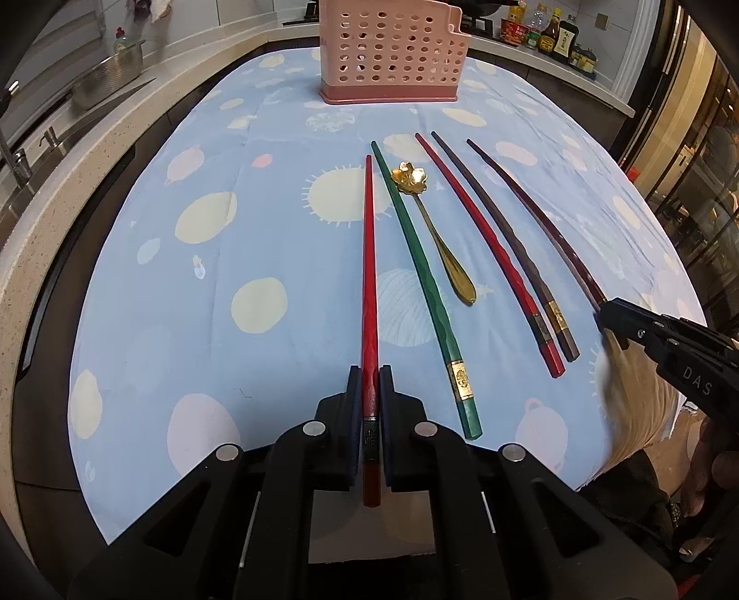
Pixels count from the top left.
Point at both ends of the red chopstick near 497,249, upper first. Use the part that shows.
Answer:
415,133 and 559,376
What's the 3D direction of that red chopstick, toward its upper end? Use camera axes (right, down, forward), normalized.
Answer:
[-0.26, -0.85, 0.46]
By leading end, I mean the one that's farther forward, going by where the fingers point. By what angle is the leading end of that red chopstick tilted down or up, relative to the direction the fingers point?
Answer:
Up by 46°
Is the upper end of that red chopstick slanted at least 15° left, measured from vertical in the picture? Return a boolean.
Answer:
True
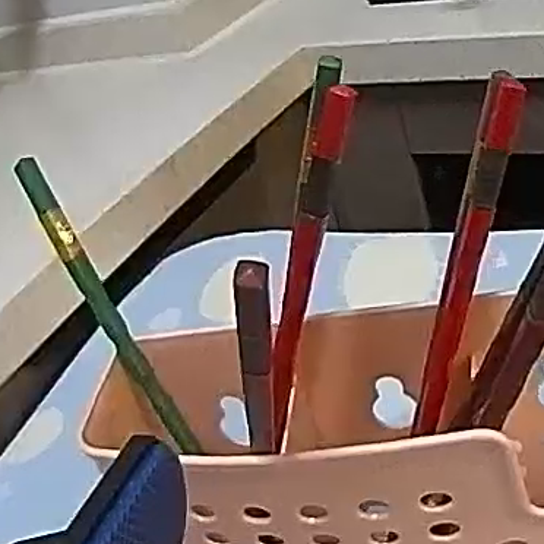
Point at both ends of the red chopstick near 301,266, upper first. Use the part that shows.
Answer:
338,83 and 270,450
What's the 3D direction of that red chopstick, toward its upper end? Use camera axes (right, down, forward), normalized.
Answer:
[0.15, -0.86, -0.49]
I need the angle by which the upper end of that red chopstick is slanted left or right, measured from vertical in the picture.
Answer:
Right by 11°
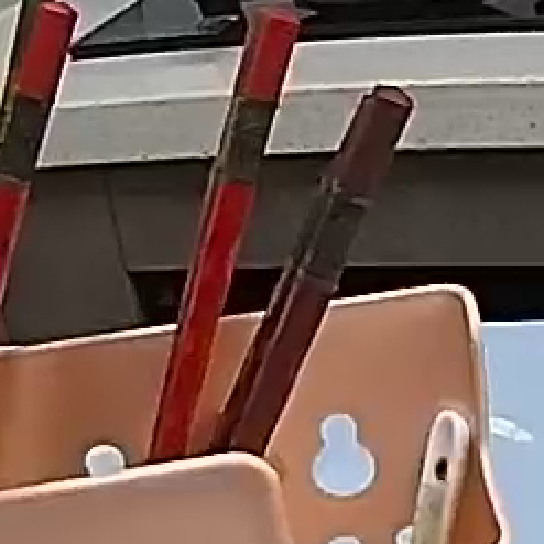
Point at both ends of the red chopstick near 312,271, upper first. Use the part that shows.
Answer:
394,86 and 233,457
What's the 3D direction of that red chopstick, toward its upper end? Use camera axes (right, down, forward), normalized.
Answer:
[0.34, -0.83, -0.45]
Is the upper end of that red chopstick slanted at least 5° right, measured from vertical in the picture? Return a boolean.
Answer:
True
